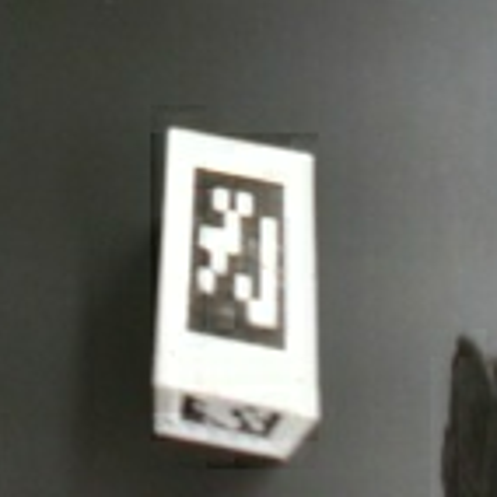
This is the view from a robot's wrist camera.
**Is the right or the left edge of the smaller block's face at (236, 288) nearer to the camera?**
left

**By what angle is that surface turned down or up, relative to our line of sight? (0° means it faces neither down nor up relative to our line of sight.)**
up by 18°

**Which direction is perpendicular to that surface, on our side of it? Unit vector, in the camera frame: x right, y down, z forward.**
(0.15, -0.35, -0.92)

